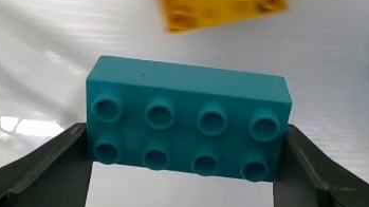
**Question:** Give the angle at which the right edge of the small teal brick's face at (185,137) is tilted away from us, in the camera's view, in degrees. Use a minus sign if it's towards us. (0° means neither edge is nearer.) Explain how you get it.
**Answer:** Normal (right, down, forward): x=-0.08, y=0.42, z=-0.90
Result: -5

